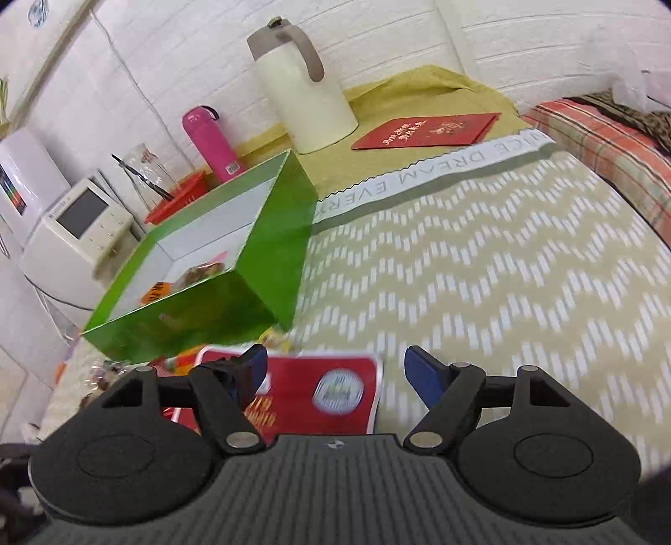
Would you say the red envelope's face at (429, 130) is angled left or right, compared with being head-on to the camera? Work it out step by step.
Normal (right, down, forward): [-0.45, -0.68, -0.58]
Result: left
